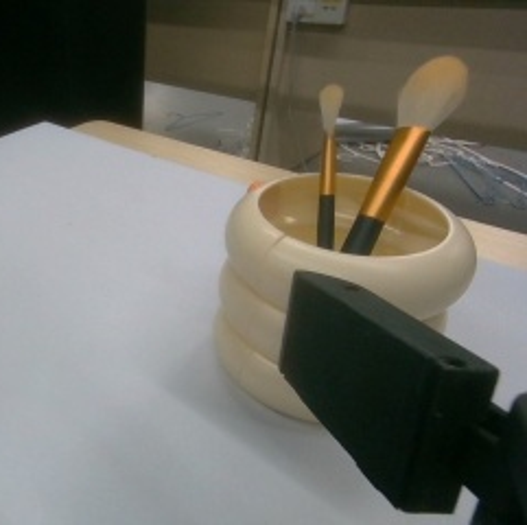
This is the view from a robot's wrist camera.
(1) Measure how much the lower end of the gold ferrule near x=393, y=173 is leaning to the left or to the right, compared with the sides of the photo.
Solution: 26° left.
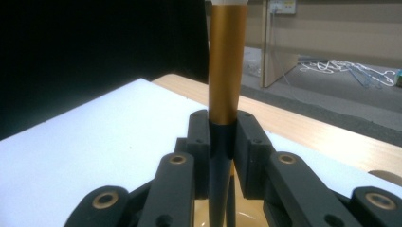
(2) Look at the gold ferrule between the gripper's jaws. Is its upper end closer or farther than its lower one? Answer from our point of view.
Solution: Closer.
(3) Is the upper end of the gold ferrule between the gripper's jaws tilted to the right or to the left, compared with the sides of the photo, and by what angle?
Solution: 3° right.
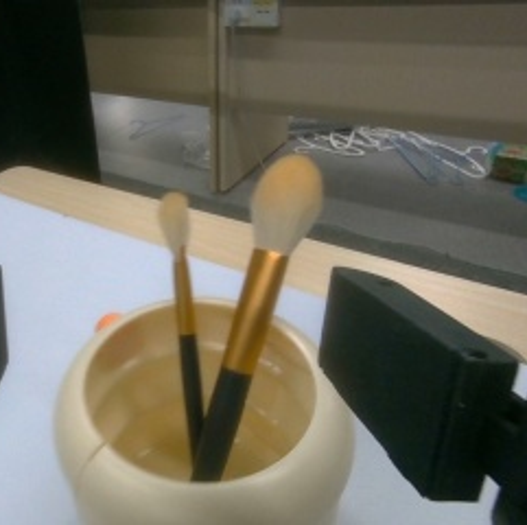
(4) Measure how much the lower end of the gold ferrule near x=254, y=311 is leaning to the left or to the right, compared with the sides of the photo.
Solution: 17° left.
